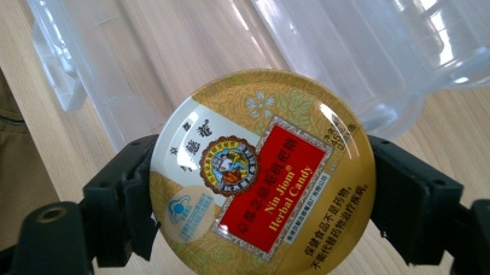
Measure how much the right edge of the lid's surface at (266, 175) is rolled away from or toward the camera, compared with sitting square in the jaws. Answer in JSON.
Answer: {"direction": "toward", "degrees": 1}
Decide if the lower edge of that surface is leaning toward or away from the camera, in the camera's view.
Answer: Away.
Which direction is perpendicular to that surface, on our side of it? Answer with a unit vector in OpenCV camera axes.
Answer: x=0.03, y=0.08, z=-1.00
